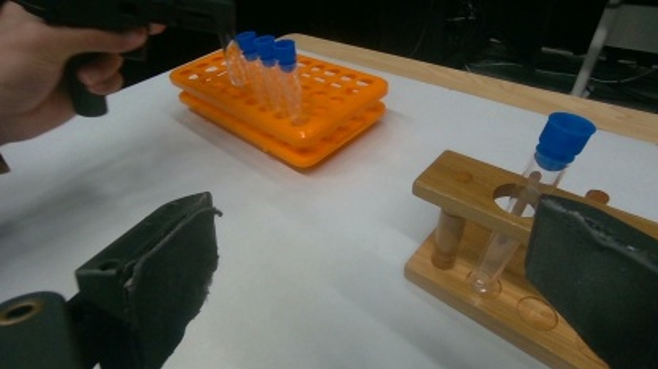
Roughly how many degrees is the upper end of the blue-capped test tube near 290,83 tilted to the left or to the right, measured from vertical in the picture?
8 degrees to the left
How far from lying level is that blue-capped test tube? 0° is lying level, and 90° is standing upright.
84 degrees
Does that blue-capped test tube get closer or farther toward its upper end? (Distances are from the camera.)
closer
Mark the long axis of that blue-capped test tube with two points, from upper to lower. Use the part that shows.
283,39 and 296,124
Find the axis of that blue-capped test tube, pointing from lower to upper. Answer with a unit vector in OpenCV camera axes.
(-0.05, -0.68, -0.73)
